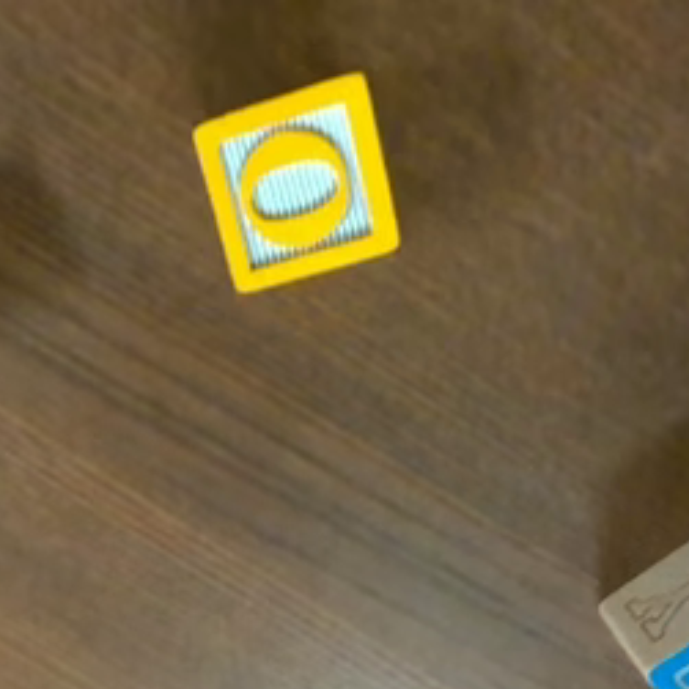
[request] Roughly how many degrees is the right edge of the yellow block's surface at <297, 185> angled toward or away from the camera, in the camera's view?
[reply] 2° away
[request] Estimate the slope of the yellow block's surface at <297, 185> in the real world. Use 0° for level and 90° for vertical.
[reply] 0°
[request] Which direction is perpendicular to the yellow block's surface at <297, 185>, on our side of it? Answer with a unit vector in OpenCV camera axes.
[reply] [0.08, 0.19, -0.98]
